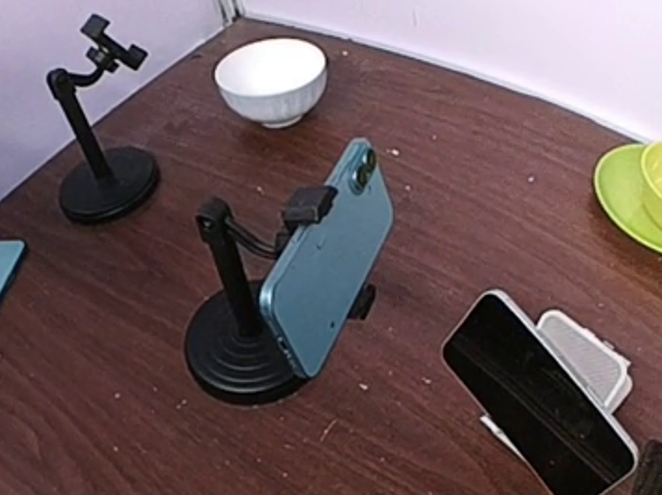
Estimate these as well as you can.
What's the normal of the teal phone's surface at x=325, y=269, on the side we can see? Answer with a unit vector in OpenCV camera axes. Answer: x=0.87, y=0.05, z=-0.49
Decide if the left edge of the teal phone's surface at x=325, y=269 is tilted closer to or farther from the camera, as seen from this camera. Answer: closer
